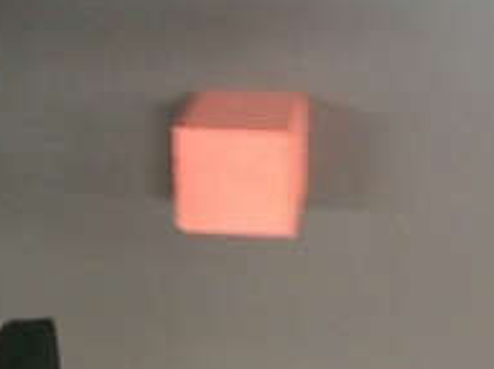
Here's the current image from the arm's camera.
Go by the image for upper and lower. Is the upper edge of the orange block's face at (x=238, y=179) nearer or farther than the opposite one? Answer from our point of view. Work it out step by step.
Normal (right, down, forward): [-0.21, 0.41, -0.89]
Result: nearer
